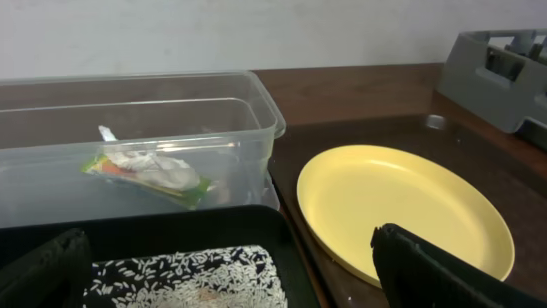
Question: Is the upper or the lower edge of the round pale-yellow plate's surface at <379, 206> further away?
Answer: The upper edge.

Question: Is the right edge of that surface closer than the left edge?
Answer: No.

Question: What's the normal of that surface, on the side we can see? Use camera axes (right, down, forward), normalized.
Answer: x=0.11, y=-0.79, z=-0.61

